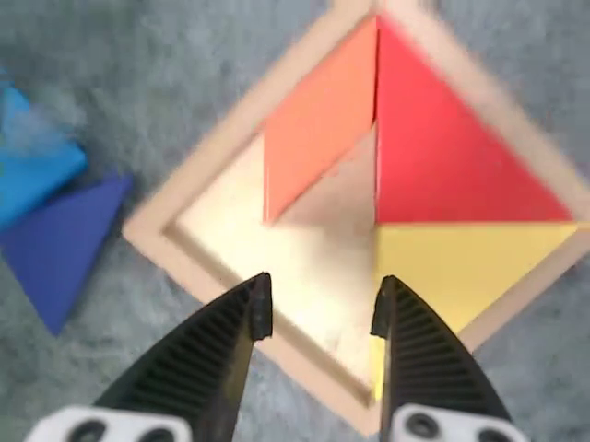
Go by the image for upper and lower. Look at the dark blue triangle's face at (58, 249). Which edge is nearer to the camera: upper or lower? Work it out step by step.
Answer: Normal (right, down, forward): [0.05, 0.21, -0.98]
Result: upper
